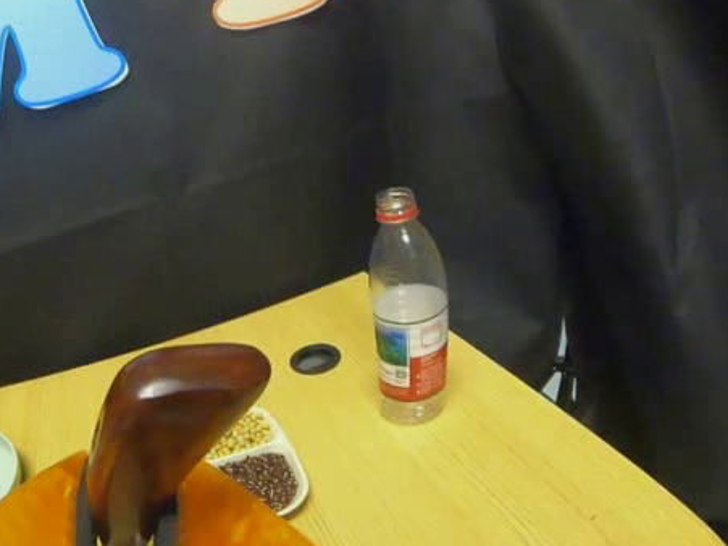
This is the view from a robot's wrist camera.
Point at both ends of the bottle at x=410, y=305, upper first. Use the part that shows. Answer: x=394, y=187 and x=412, y=424
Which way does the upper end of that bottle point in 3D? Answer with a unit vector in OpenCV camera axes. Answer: [-0.13, -0.93, -0.34]
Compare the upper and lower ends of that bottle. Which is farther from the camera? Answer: the lower end
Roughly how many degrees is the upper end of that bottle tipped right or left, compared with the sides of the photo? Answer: left by 4°
